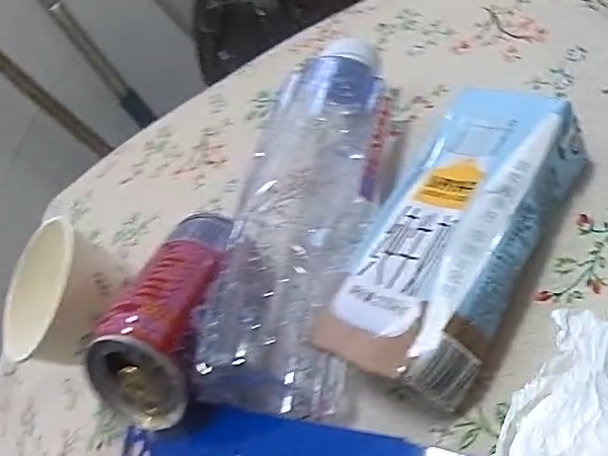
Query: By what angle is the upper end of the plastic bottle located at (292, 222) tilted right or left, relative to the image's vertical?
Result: 18° right.
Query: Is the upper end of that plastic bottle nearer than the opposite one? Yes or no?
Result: No.
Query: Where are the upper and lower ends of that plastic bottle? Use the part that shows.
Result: (361, 41) and (243, 409)
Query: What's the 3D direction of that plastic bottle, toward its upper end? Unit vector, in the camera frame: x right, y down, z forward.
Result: [0.25, -0.84, 0.48]
